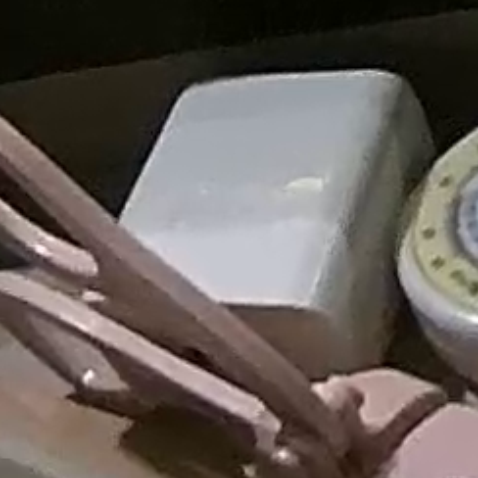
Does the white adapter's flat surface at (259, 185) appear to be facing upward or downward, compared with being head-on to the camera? Upward
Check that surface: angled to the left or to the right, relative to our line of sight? To the left
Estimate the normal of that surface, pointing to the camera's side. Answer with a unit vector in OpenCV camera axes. [-0.36, -0.66, -0.66]
